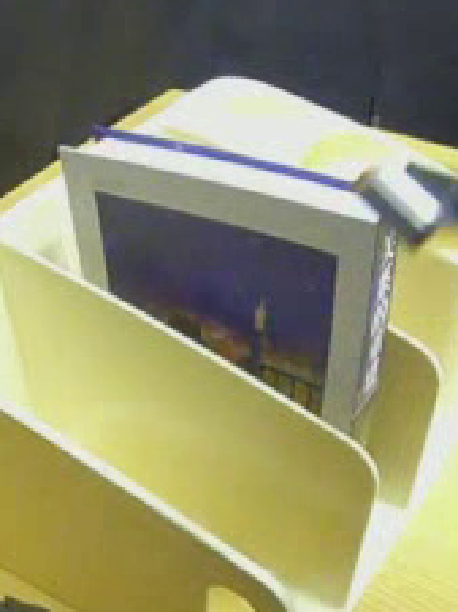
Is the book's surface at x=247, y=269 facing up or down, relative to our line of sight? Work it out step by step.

Normal (right, down, forward): [-0.52, 0.48, -0.70]
Result: Down.

